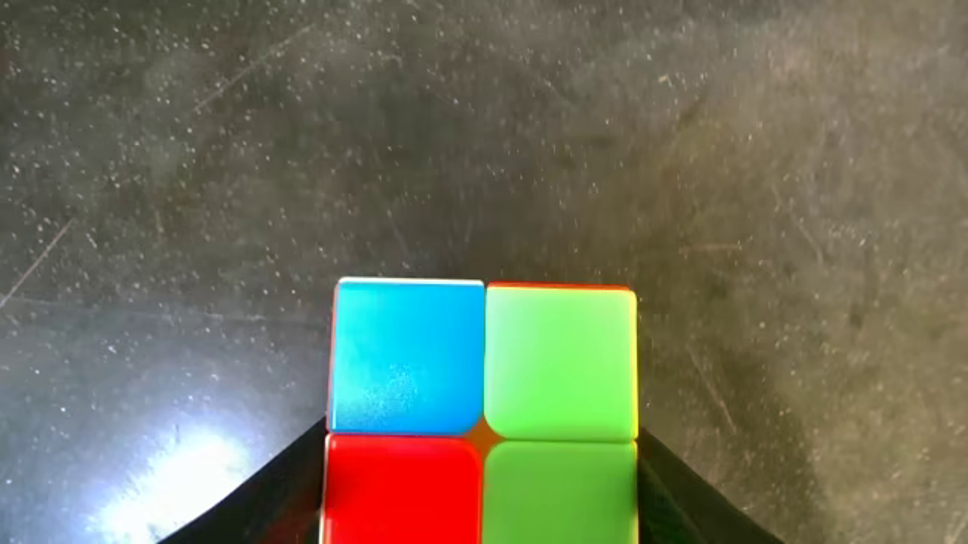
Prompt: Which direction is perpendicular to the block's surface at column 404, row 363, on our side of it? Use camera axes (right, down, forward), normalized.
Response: (0.06, -0.19, -0.98)

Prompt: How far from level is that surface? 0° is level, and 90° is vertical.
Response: 7°

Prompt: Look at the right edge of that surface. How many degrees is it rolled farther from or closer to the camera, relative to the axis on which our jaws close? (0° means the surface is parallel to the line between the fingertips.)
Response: farther from the camera by 3°

